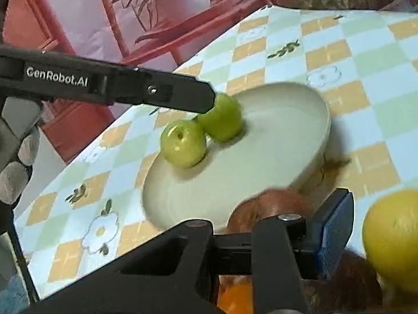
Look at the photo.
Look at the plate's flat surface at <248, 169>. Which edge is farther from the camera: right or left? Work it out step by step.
Normal (right, down, forward): [-0.53, -0.69, -0.50]
Result: Left
